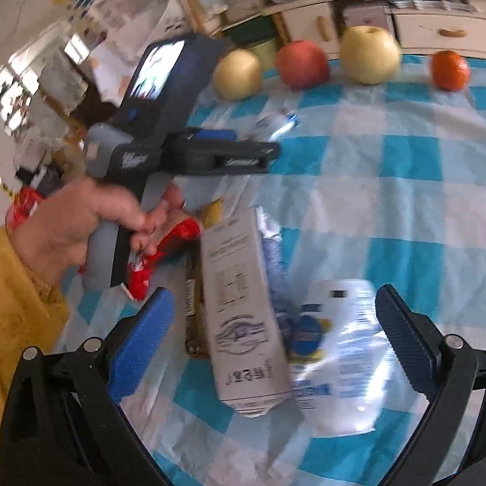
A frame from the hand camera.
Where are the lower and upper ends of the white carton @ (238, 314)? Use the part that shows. (258, 416) and (225, 210)
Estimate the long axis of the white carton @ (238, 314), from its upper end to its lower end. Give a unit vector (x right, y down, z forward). (0.13, 0.87, -0.48)
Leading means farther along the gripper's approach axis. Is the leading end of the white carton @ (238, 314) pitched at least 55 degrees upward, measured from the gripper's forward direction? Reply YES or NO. NO
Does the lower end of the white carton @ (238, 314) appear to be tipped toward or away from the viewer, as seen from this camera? toward the viewer
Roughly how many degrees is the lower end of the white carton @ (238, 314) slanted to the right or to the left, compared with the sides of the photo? 9 degrees to the right
